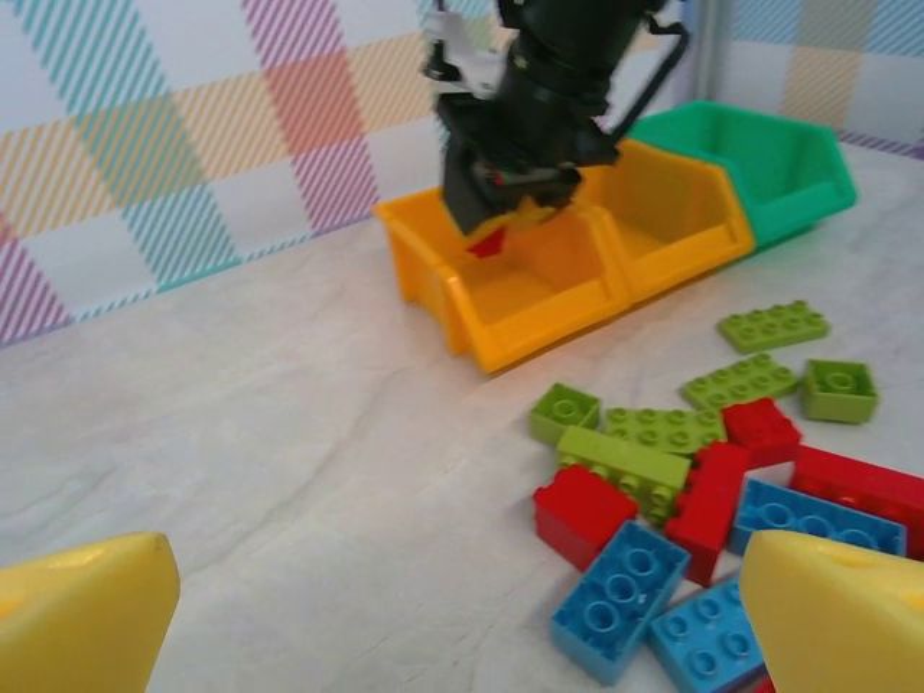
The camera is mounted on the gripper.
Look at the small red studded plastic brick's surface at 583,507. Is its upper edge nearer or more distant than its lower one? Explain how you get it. Normal (right, down, forward): (-0.15, -0.77, -0.63)
Result: more distant
